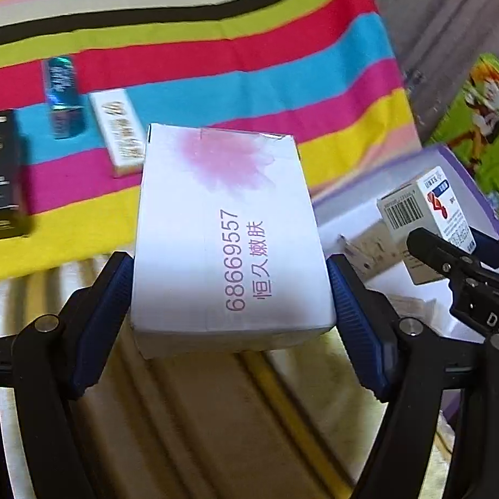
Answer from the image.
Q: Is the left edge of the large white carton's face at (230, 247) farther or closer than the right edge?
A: closer
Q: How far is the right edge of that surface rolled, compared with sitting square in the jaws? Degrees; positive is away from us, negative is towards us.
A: 9
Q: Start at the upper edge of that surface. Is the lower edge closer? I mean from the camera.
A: yes
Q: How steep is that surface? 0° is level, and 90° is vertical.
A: 6°
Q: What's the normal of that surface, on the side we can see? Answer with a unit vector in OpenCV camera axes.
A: [0.22, -0.41, -0.89]
